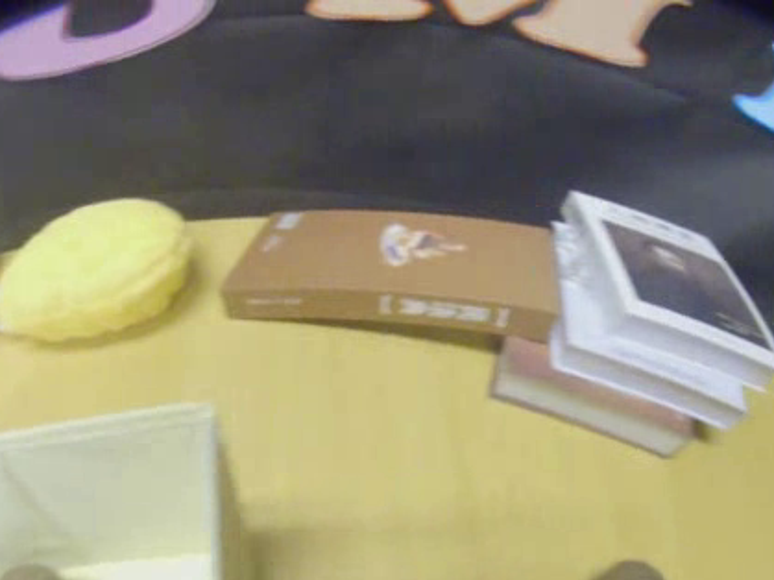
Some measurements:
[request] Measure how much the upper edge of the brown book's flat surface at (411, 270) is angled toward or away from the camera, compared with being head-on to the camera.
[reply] 55° away
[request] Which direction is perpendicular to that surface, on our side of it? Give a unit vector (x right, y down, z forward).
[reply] [0.01, -0.80, -0.60]
